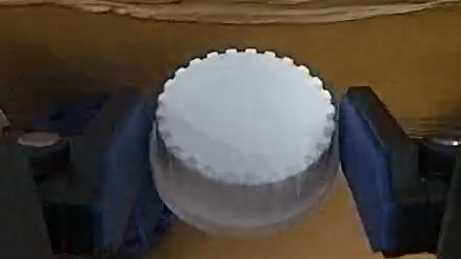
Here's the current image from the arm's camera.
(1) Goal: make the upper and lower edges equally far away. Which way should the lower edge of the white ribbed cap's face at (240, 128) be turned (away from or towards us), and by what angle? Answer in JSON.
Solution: {"turn": "away", "degrees": 39}
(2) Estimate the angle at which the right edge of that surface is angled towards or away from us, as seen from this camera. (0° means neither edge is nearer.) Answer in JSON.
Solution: {"direction": "none", "degrees": 0}
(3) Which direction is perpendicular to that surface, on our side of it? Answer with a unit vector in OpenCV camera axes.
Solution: [-0.01, -0.63, -0.78]
